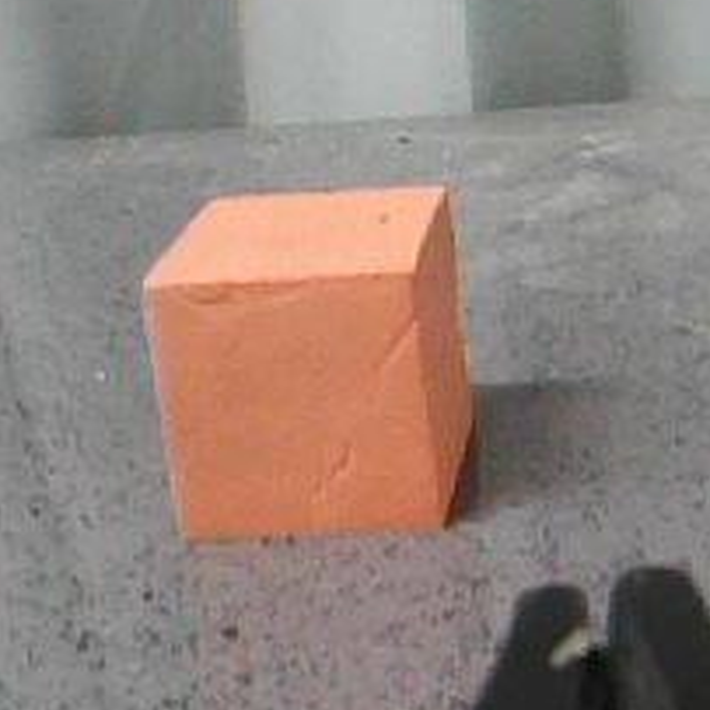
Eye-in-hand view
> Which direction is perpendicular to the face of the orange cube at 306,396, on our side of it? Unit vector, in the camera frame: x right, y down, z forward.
[-0.15, 0.38, -0.91]
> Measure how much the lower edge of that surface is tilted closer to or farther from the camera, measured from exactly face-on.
24 degrees farther.
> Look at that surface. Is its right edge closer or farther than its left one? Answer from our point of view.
Closer.
